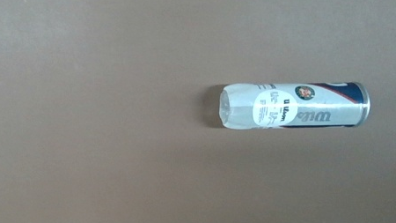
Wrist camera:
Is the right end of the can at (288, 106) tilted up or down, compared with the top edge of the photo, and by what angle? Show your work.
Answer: Ends: right (370, 102); left (219, 109)
Result: 3 deg up
